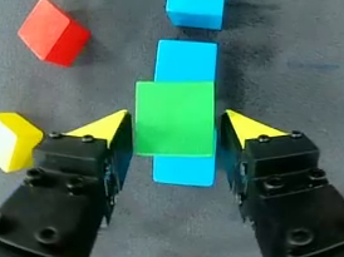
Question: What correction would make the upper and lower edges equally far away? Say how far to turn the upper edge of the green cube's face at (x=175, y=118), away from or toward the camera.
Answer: Turn it away from the camera by 2 deg.

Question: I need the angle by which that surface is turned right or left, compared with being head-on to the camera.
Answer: Left by 7 deg.

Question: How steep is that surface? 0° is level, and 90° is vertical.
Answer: 2 deg.

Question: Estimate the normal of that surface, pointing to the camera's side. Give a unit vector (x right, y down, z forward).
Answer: [-0.13, 0.07, -0.99]

